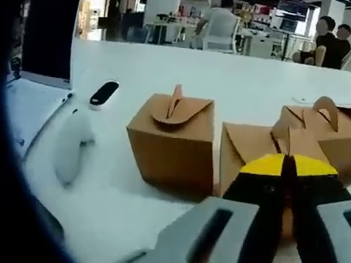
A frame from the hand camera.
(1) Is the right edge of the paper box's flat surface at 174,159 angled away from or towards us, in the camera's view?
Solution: towards us
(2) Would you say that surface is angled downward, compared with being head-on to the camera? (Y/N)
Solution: Y
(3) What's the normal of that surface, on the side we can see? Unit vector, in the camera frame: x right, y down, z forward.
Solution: (-0.23, 0.57, -0.79)
